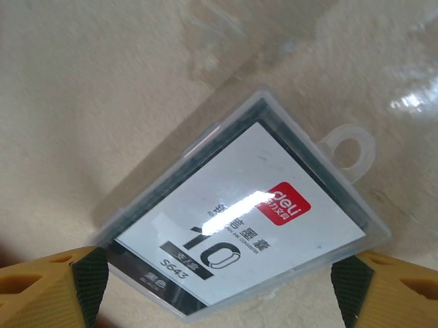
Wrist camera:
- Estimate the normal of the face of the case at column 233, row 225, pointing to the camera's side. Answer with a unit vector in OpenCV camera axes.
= [-0.16, 0.49, -0.85]
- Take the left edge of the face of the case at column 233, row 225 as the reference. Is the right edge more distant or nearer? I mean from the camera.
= nearer
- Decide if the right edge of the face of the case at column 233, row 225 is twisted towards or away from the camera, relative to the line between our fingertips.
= towards the camera
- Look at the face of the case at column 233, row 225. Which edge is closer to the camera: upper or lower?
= the upper edge
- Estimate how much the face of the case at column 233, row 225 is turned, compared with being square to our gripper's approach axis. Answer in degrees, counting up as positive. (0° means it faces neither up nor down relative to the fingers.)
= -3
